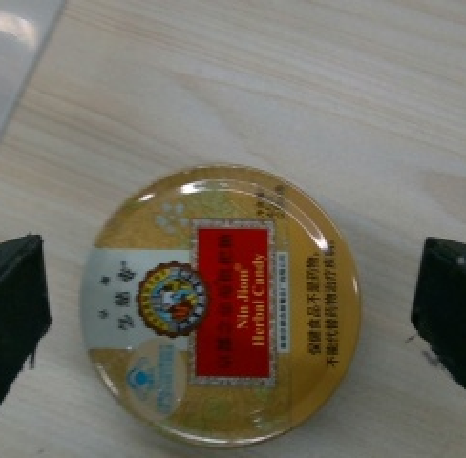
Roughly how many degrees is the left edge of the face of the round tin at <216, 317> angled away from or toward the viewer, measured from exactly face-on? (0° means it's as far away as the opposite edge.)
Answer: 2° toward the viewer.
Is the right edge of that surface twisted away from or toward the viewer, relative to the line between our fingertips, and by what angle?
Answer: 1° toward the viewer.
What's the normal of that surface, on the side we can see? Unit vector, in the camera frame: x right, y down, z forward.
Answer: x=0.08, y=-0.15, z=-0.99
